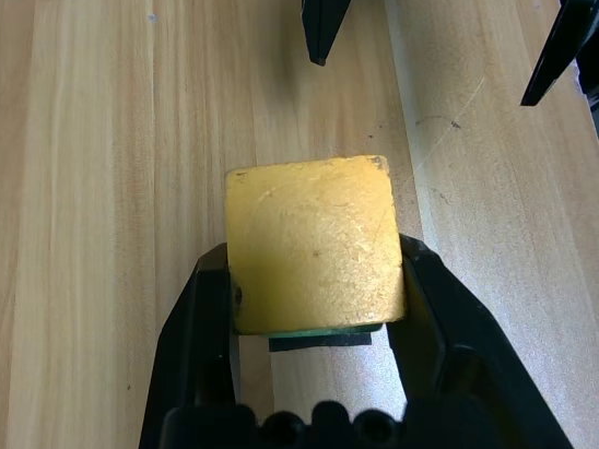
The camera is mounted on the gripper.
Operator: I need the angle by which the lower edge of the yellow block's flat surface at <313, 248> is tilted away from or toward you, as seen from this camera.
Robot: Toward by 11°
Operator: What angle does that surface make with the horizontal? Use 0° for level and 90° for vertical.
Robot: 0°
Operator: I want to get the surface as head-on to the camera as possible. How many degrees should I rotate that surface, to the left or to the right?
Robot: Turn it left by 2°
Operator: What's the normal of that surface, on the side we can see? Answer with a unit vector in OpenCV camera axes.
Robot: x=0.01, y=-0.24, z=-0.97
